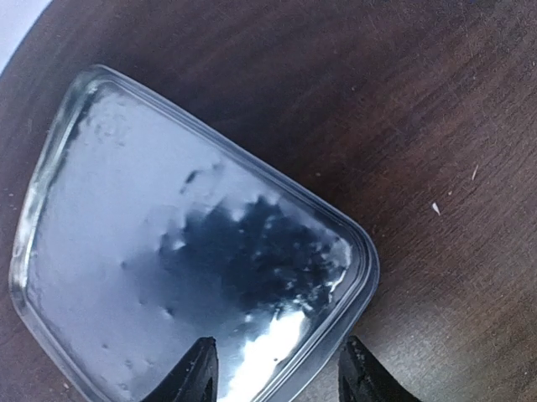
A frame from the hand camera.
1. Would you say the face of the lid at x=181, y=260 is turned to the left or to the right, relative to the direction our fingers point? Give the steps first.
Normal (right, down, forward): [-0.22, -0.02, -0.98]
Fingers: [0.02, -0.41, 0.91]
Result: left
